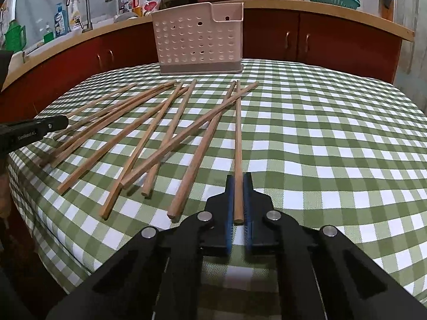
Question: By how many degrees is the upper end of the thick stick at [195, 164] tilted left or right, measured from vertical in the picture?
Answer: 24 deg right

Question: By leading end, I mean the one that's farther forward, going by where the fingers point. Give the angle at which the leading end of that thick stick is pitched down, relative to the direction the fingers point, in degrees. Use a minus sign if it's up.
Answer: -21

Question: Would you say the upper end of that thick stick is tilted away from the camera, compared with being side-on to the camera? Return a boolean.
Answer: true

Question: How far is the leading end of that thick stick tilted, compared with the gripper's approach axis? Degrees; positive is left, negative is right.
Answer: -9

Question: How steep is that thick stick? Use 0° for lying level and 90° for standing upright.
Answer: 1 deg

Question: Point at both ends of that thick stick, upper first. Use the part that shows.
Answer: [220, 110] and [171, 219]

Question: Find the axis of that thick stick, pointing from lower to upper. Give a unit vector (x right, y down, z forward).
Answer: (0.25, -0.68, 0.69)

